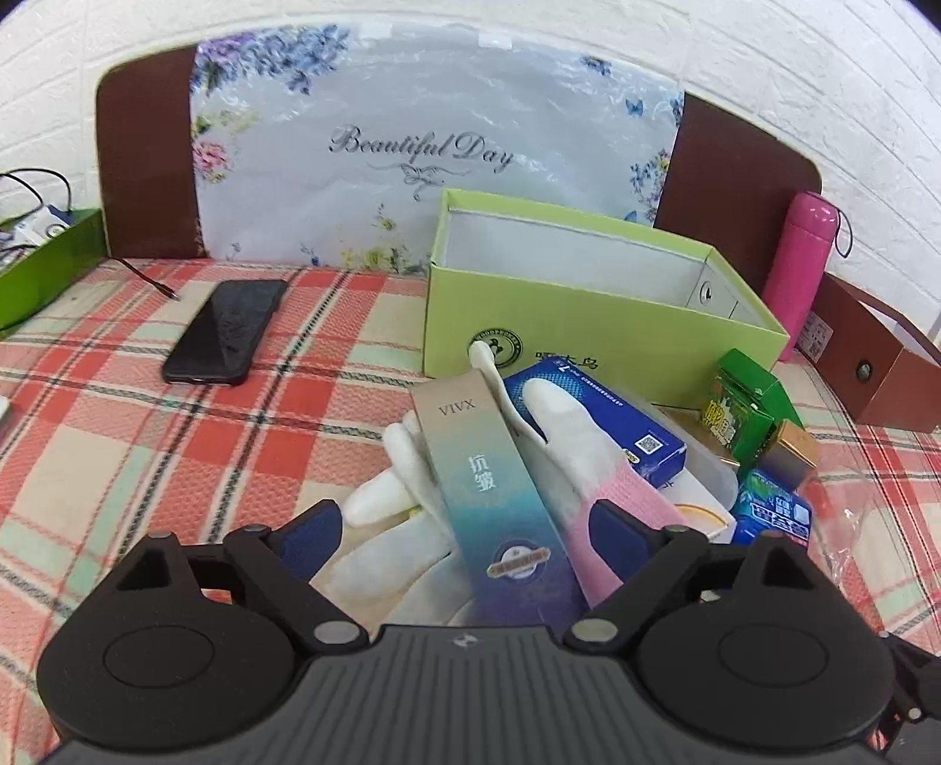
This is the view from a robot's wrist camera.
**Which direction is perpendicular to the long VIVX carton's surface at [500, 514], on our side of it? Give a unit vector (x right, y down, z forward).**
(-0.02, -0.68, -0.73)

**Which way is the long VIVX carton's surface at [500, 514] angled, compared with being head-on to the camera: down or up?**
Up.

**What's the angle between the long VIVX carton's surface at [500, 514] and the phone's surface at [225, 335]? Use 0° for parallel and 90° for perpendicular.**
12°.

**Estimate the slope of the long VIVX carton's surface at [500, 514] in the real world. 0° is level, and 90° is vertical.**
12°.

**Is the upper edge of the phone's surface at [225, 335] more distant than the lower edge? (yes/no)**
Yes.

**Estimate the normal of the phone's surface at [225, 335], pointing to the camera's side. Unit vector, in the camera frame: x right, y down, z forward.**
(0.15, -0.75, -0.64)

